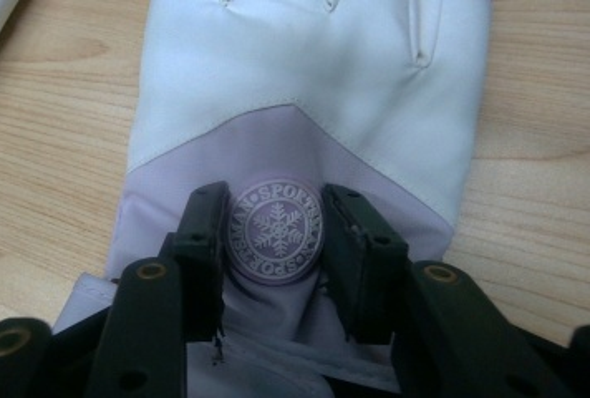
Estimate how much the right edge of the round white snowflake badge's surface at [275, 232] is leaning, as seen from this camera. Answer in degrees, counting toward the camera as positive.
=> -4
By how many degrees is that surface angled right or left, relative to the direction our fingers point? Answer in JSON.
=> {"direction": "left", "degrees": 3}
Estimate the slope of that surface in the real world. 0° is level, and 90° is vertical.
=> 8 degrees
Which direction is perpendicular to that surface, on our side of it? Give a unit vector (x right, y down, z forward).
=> x=0.12, y=-0.19, z=-0.97
